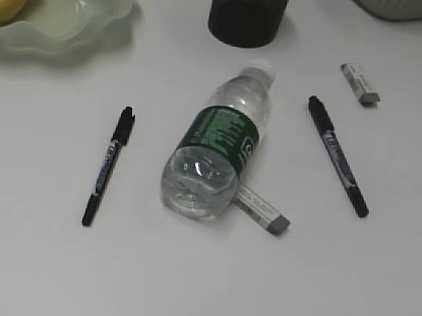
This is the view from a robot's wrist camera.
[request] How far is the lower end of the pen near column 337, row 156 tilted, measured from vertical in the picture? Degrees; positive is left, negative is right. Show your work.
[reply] Ends: lower column 364, row 216; upper column 311, row 96
Result: -24
